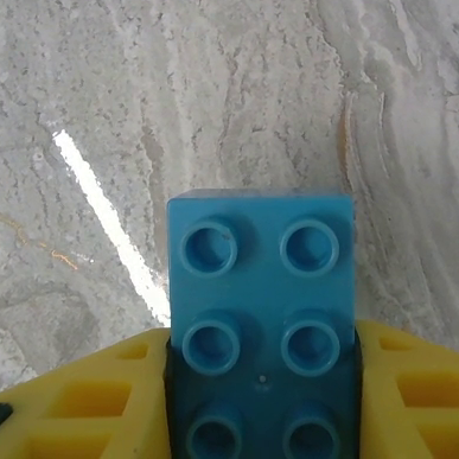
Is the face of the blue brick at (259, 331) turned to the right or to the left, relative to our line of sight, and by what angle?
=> Left by 2°
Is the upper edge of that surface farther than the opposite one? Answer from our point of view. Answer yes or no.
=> No
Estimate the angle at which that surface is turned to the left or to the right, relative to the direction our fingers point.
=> Left by 2°
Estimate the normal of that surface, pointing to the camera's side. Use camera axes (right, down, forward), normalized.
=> x=-0.09, y=0.16, z=-0.98
